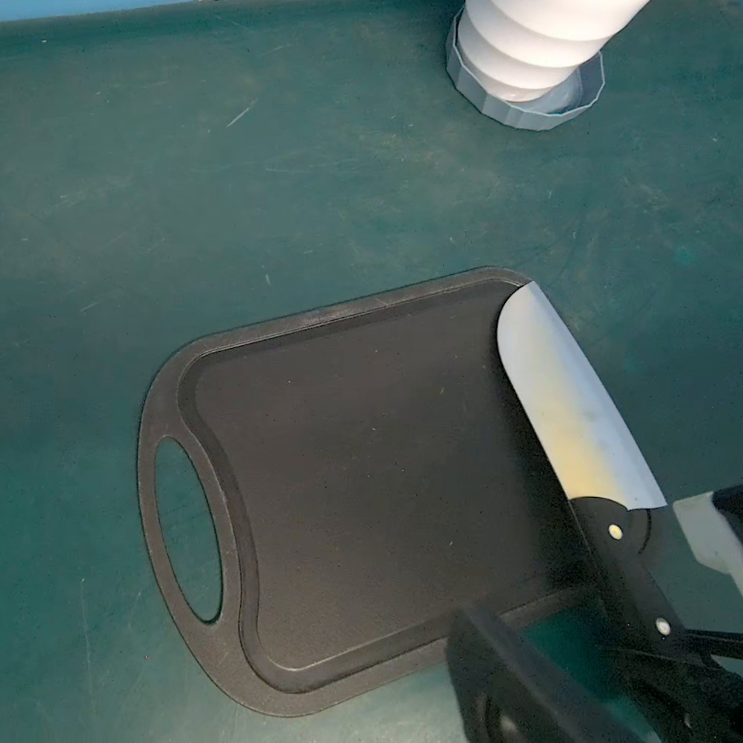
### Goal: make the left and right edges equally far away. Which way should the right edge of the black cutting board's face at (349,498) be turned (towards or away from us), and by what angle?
Turn it towards us by 20°.

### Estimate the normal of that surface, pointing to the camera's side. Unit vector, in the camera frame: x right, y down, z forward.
x=0.37, y=-0.27, z=-0.89

